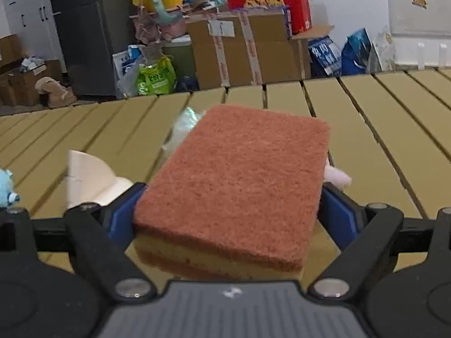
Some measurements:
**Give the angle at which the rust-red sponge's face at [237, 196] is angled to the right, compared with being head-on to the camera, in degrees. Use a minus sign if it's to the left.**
-3

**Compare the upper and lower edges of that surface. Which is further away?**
upper

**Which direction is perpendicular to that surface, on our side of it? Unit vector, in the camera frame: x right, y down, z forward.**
[-0.05, -0.74, -0.67]

